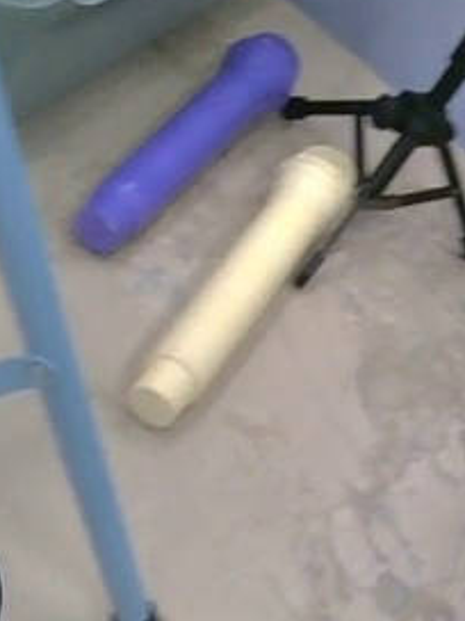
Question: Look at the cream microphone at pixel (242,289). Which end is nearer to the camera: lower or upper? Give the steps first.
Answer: Ends: lower (143,422); upper (342,153)
Axis, upper to lower (right, down, forward): (-0.42, 0.57, -0.71)
Result: Lower.

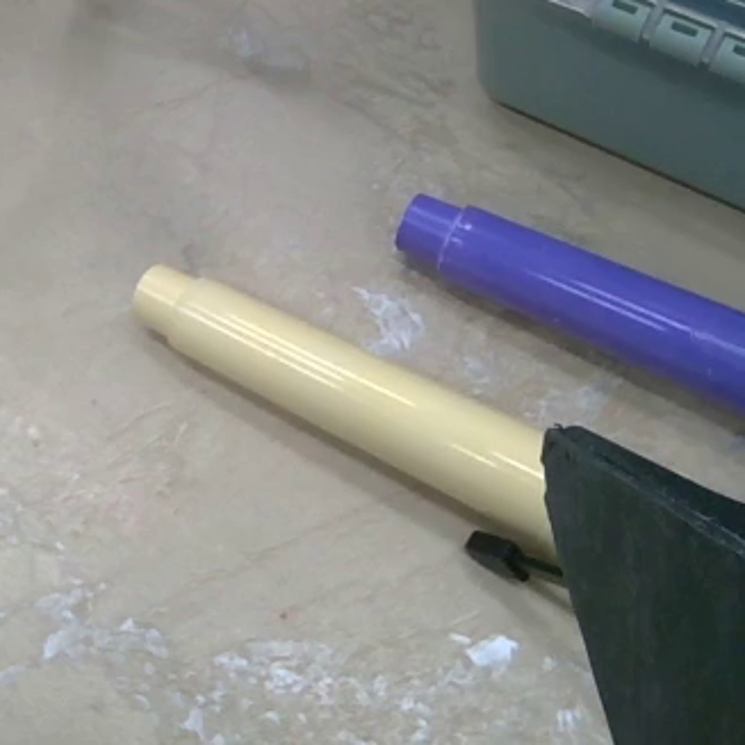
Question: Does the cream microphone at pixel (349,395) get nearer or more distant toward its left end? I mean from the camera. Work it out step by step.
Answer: Ends: left (136,286); right (576,511)
Axis, right to left (right, down, forward): (-0.87, -0.43, 0.24)
Result: More distant.

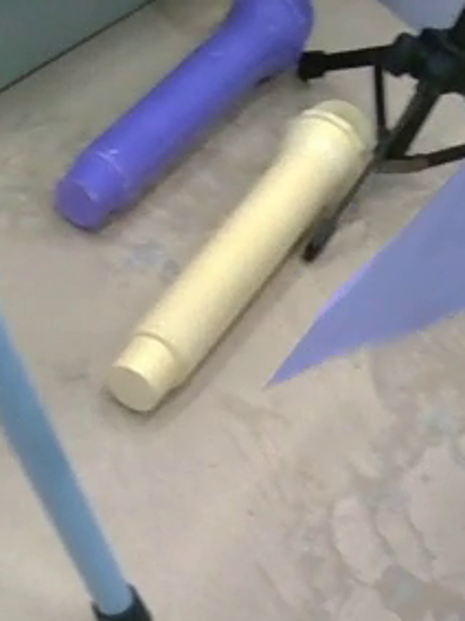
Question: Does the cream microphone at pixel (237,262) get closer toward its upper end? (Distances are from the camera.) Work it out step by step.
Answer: Ends: upper (358,110); lower (123,405)
Axis, lower to upper (right, down, forward): (0.45, -0.58, 0.68)
Result: No.

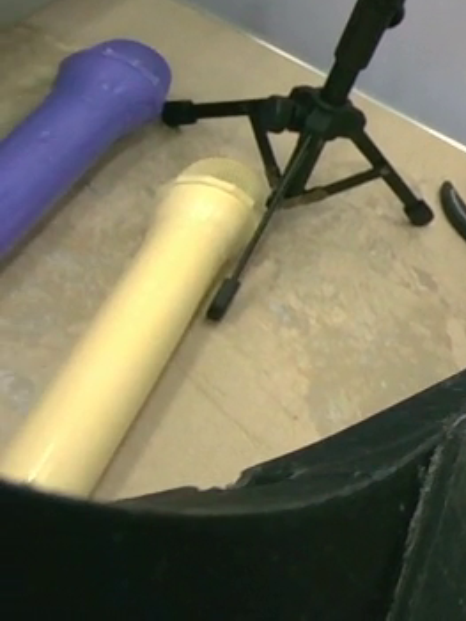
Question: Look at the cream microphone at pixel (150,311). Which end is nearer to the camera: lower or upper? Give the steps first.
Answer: Ends: lower (42,490); upper (239,160)
Axis, upper to lower (right, down, forward): (-0.28, 0.74, -0.61)
Result: Lower.

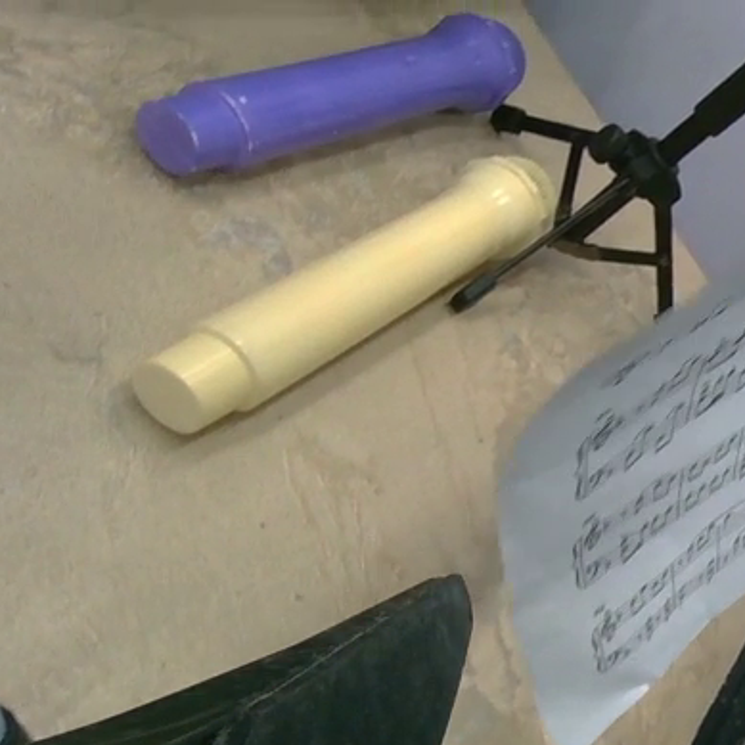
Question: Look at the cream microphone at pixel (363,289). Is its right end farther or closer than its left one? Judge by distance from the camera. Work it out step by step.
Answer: Ends: right (550,181); left (150,412)
Axis, left to right (right, down, forward): (0.58, -0.46, 0.67)
Result: Farther.

